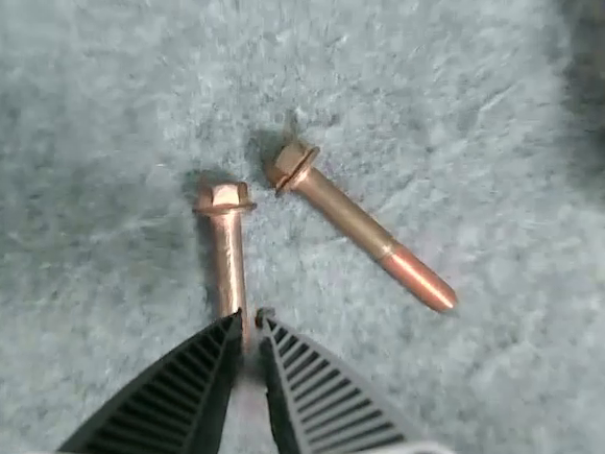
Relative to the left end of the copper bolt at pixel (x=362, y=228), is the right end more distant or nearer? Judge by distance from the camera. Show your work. Ends: right (x=452, y=308); left (x=277, y=154)
Axis, left to right (right, down, forward): (0.75, 0.66, 0.09)
Result: more distant
